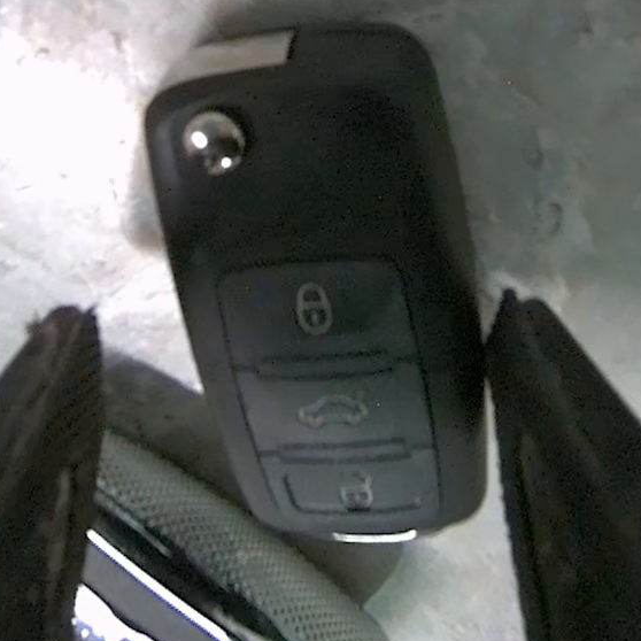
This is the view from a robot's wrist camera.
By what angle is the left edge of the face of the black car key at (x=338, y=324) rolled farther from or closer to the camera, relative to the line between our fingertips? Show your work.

Normal (right, down, forward): (-0.06, 0.59, -0.81)
Line between the fingertips: (1.00, 0.00, 0.06)
Result: 6° farther

